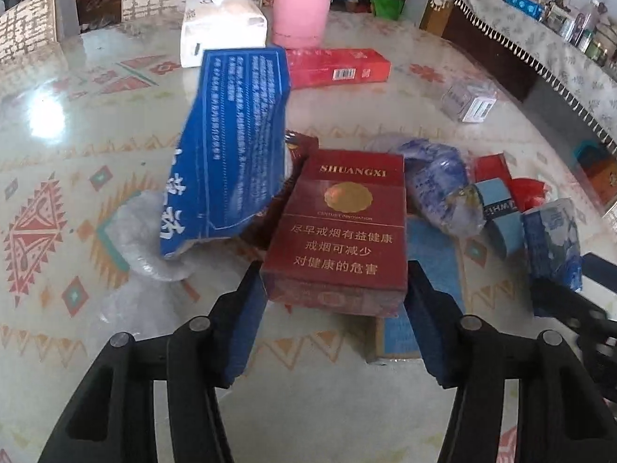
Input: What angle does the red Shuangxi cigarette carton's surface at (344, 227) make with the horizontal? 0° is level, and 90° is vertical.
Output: 9°
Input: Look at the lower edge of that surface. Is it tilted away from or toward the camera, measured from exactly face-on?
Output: toward the camera
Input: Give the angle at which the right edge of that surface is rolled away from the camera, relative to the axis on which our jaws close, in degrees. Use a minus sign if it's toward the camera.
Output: 2
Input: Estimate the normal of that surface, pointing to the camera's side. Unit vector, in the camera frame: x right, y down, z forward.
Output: (-0.03, -0.59, -0.80)
